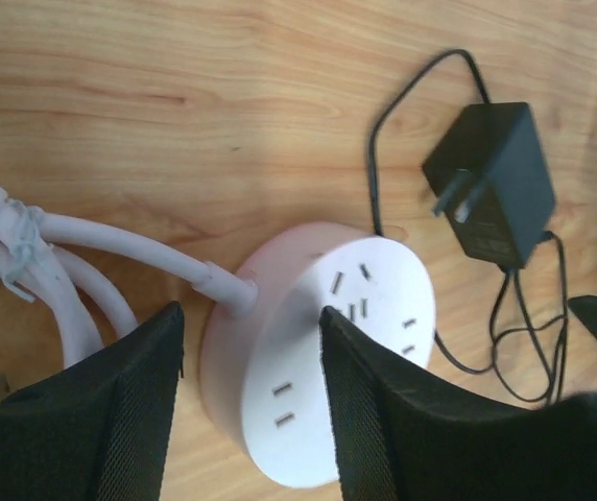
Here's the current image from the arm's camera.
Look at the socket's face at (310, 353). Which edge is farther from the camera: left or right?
The right edge.

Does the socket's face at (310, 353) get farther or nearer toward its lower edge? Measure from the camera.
Farther.

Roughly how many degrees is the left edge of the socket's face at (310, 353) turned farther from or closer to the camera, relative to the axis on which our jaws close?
33° closer to the camera.

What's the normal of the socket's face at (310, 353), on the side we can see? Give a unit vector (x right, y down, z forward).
(0.62, 0.19, -0.76)

